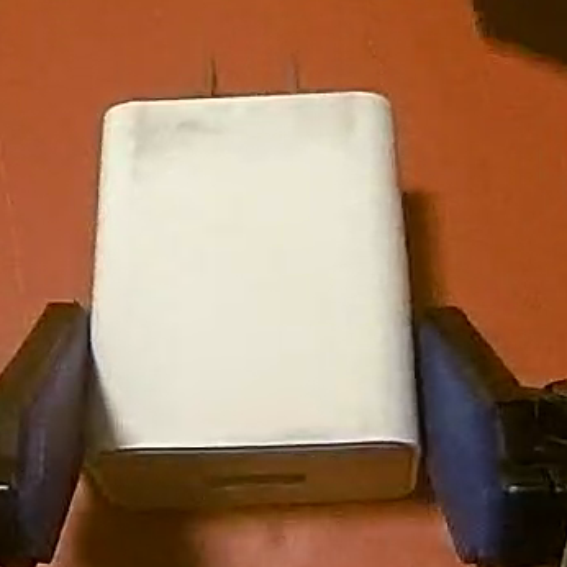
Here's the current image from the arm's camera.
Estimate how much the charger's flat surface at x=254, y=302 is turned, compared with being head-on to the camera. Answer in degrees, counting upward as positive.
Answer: 23
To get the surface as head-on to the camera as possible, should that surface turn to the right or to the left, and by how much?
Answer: Turn it to the right by 4 degrees.
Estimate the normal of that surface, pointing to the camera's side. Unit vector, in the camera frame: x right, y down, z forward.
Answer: [-0.04, -0.41, -0.91]
